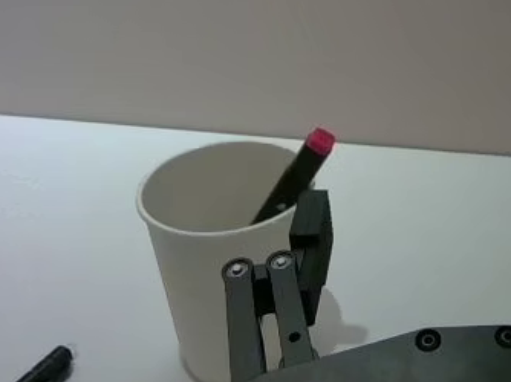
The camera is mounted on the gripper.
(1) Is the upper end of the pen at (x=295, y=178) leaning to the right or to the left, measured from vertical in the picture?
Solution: To the right.
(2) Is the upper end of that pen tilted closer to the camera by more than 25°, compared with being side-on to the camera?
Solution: Yes.
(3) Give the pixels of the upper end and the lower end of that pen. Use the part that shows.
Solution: (x=329, y=132) and (x=259, y=227)
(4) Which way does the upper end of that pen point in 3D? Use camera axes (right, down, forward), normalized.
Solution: (0.45, -0.65, -0.62)
